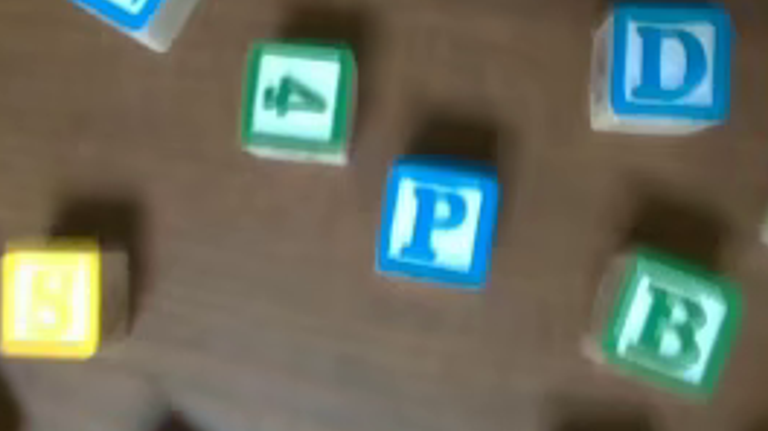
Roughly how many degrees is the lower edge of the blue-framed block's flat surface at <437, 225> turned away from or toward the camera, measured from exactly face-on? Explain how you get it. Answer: Normal (right, down, forward): [-0.05, -0.01, -1.00]
Result: 0 deg
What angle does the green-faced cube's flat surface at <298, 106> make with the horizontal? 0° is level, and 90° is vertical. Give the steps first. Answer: Normal (right, down, forward): [-0.03, -0.01, -1.00]
Up: [-0.03, -0.04, -1.00]
Result: 1 deg
